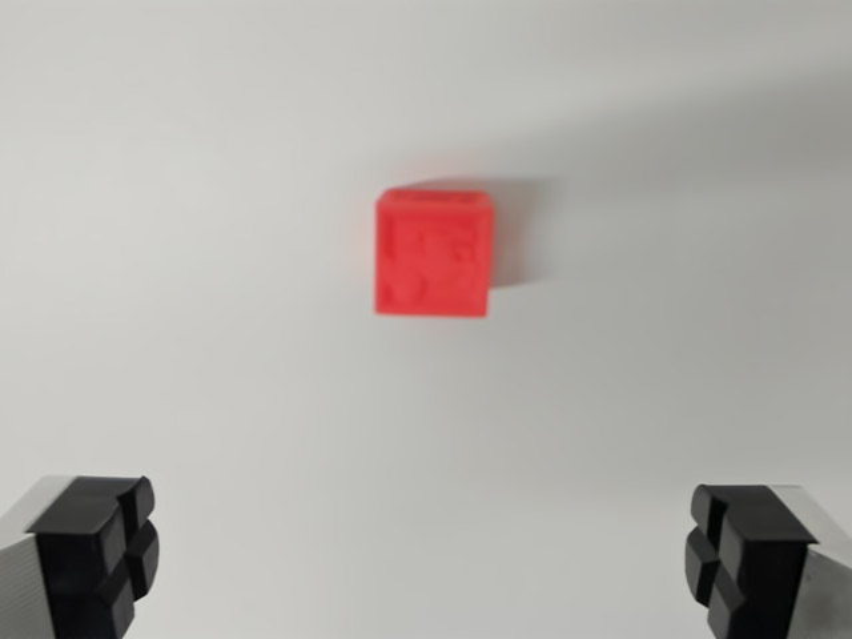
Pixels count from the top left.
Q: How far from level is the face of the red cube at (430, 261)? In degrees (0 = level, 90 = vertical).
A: 1 degree
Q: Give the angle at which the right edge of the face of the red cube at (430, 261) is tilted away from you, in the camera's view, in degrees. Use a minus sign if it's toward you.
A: -1
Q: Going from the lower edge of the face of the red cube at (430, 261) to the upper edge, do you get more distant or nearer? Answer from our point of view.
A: nearer
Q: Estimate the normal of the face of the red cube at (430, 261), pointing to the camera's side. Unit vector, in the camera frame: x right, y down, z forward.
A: [-0.02, 0.27, -0.96]
